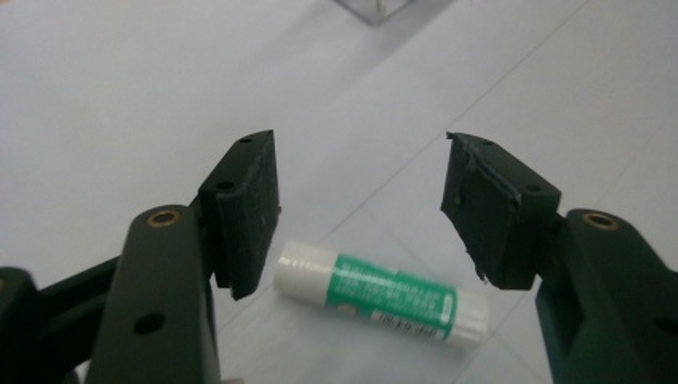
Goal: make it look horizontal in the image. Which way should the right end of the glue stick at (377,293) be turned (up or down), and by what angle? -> turn it 17° up
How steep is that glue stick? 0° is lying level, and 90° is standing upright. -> 1°
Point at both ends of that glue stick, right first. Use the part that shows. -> (487,327) and (278,263)
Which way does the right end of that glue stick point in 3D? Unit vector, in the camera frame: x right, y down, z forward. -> x=0.96, y=0.27, z=-0.09
